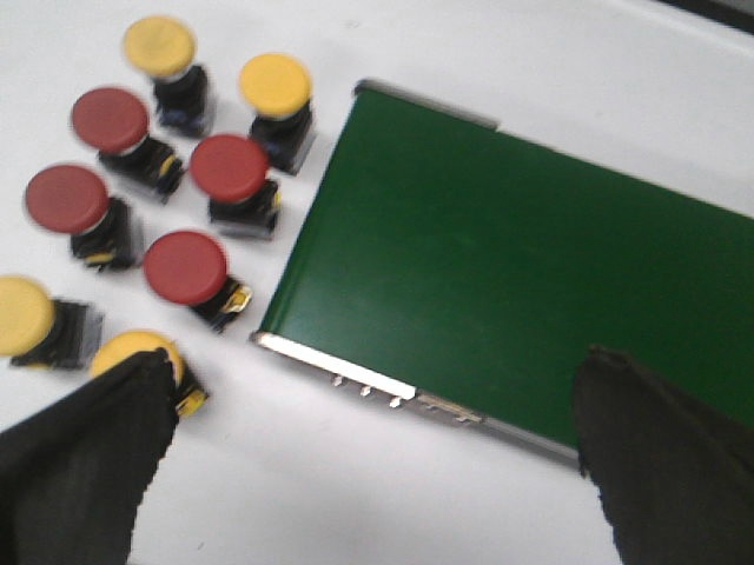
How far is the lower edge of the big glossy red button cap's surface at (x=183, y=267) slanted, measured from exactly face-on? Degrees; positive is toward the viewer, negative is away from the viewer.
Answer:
16
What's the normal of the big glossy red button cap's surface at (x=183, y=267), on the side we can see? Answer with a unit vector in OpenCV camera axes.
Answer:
(0.05, -0.23, -0.97)
